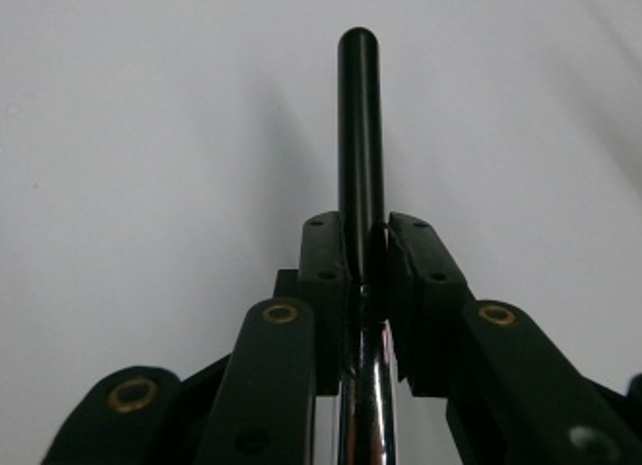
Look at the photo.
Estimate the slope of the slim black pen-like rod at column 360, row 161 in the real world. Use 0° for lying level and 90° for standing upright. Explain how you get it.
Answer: Ends: upper column 355, row 28; lower column 364, row 283
Axis, lower to upper (right, down, forward): [-0.02, -0.99, 0.12]
Up: [0.16, -0.31, -0.94]
Result: 11°
